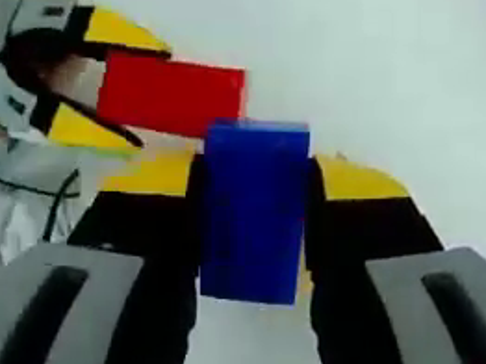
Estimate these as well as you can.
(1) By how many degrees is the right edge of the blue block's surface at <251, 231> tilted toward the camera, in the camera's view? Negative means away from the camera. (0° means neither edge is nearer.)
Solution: 8
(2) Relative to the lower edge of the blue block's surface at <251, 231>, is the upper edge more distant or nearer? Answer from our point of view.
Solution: Nearer
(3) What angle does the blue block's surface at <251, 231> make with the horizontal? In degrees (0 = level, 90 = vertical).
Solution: 32 degrees
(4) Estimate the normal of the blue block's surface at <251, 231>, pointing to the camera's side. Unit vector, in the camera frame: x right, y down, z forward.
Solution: [-0.15, 0.32, -0.93]
